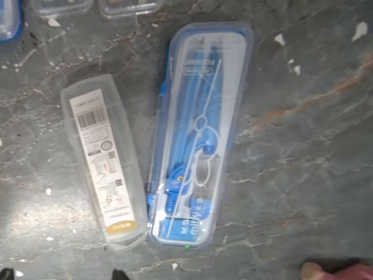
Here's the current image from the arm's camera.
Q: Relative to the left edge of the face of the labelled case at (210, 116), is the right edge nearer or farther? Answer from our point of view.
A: Farther.
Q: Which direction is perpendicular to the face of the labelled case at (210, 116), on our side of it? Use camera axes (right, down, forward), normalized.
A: (0.33, 0.15, -0.93)
